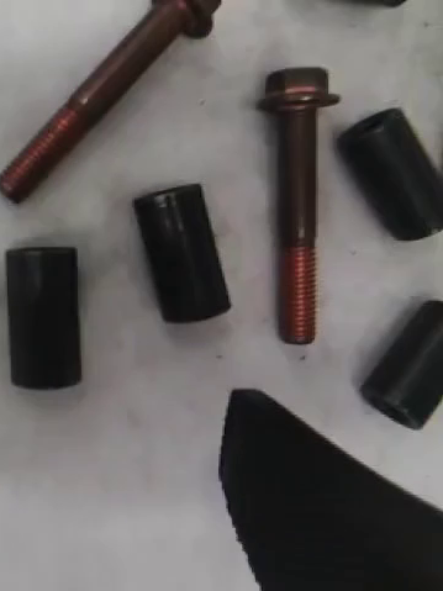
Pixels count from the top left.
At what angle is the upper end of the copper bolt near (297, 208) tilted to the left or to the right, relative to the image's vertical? 1° to the left
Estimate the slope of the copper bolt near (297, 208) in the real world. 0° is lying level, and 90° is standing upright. 4°
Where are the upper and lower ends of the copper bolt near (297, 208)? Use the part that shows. (296, 68) and (299, 343)
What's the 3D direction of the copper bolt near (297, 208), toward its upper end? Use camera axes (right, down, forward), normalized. (-0.02, -0.98, -0.18)
